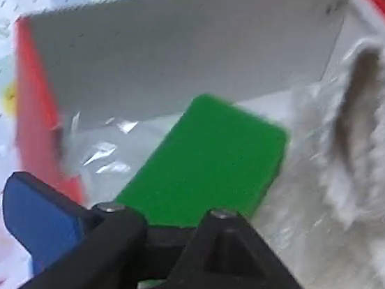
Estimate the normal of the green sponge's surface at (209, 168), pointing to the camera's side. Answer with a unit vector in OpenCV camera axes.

x=0.08, y=-0.64, z=-0.76

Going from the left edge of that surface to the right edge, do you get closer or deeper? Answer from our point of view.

Deeper

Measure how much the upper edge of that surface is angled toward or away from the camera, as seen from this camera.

Away from the camera by 38 degrees

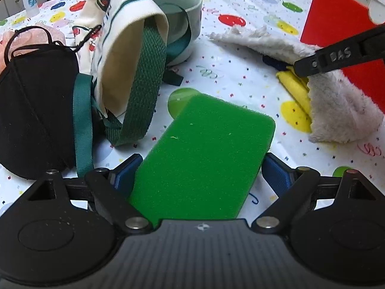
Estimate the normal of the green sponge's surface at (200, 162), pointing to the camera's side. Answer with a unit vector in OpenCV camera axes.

x=-0.09, y=-0.47, z=-0.88

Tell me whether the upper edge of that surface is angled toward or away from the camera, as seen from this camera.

Away from the camera

